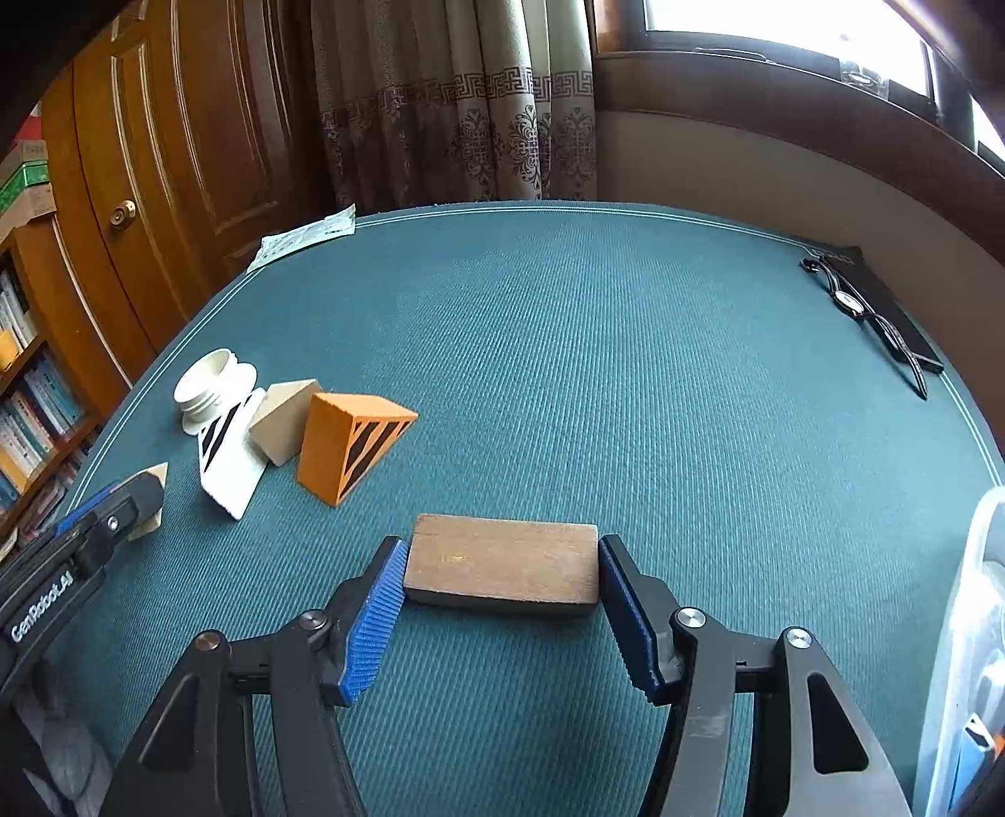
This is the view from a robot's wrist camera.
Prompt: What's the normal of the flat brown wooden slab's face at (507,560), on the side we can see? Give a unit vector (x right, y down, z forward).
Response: [-0.05, -0.70, -0.71]

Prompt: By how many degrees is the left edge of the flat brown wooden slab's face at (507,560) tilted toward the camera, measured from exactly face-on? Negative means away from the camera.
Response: -2

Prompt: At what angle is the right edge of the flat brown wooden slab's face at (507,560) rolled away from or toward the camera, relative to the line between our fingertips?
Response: toward the camera by 3°

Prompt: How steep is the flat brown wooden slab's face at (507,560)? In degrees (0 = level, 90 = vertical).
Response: 3°

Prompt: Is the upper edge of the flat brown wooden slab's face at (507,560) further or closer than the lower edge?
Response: further

